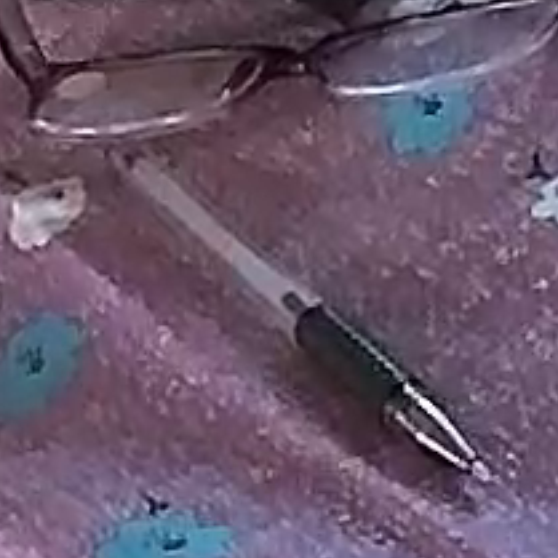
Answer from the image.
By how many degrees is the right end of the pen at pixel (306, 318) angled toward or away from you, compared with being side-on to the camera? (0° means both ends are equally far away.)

47° toward me

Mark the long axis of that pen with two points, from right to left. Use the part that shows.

(485, 476) and (130, 160)

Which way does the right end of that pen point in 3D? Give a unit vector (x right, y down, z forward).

(0.51, 0.44, -0.74)

